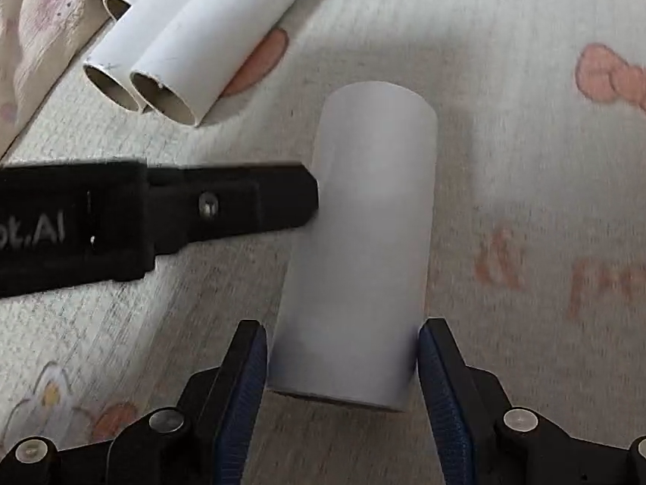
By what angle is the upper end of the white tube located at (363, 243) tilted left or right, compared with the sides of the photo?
9 degrees right

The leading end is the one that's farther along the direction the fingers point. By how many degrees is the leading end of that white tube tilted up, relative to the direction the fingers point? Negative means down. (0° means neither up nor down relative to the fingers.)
47

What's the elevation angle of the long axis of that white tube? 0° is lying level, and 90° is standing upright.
4 degrees

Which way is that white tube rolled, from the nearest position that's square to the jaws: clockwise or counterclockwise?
Clockwise

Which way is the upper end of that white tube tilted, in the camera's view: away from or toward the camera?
Away

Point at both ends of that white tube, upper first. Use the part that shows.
(388, 83) and (336, 401)

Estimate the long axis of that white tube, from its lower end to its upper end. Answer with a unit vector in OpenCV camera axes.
[0.19, -0.90, 0.38]

